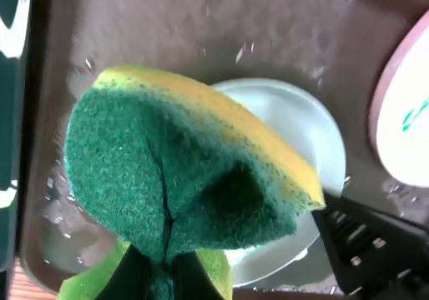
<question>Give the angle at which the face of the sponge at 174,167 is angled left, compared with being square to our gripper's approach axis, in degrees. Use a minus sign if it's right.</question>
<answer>11</answer>
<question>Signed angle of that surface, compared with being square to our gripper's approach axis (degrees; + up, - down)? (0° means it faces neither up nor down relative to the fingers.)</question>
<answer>18</answer>
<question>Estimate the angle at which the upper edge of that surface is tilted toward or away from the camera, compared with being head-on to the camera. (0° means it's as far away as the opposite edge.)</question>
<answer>toward the camera by 11°</answer>
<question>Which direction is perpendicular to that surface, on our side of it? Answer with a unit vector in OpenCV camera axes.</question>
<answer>[0.00, 0.13, -0.99]</answer>
